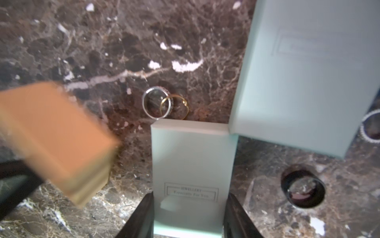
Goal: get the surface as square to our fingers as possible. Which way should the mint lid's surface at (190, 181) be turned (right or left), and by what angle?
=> turn it right by 4 deg
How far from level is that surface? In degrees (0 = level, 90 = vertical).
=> 7 deg
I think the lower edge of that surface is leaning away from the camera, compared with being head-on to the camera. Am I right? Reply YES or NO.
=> YES
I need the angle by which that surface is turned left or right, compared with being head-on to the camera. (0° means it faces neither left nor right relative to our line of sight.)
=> left by 4 deg
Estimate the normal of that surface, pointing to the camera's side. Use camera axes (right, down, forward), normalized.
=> x=-0.05, y=0.23, z=-0.97
